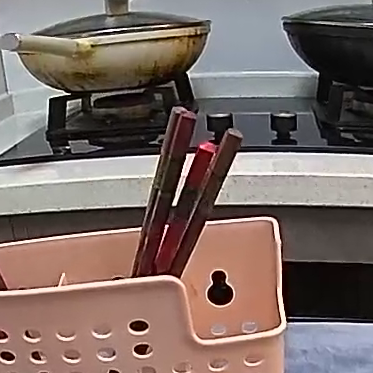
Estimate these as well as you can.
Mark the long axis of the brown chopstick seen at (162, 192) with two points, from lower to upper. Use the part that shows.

(141, 278) and (184, 106)

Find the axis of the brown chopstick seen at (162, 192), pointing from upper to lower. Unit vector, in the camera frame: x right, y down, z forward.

x=-0.24, y=0.88, z=0.40

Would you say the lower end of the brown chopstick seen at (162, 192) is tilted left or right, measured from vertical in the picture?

Left.

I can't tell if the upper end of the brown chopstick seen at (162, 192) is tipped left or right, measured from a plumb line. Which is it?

Right.

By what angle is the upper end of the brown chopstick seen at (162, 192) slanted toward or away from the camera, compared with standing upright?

10 degrees toward.

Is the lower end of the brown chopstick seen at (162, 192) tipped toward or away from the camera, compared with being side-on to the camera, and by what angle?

25 degrees away.

